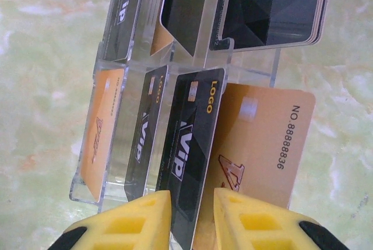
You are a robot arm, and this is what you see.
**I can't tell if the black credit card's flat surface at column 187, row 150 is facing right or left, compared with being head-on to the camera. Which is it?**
Left

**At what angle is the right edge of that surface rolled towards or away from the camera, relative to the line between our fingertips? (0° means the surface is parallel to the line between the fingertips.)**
60° towards

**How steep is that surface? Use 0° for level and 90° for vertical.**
71°

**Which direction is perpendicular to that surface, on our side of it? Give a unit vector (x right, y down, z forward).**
(-0.88, -0.14, -0.46)

